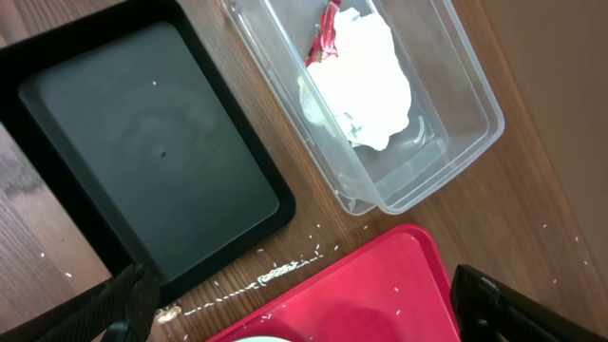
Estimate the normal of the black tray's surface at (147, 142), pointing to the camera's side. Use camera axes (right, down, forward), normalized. x=0.29, y=-0.01, z=-0.96
